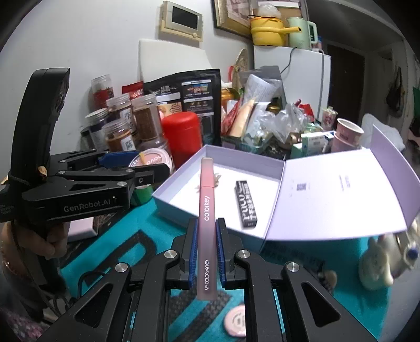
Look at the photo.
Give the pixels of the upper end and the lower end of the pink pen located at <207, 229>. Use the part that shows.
<206, 157> and <207, 300>
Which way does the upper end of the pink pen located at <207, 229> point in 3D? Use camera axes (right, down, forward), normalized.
x=-0.02, y=-0.79, z=0.61
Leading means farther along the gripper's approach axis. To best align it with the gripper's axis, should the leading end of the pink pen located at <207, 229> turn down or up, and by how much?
turn it down by 40 degrees
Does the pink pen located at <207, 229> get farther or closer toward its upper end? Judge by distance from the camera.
farther
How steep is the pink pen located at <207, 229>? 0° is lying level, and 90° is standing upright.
16 degrees
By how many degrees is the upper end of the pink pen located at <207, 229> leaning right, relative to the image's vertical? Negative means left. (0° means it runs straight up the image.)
-1
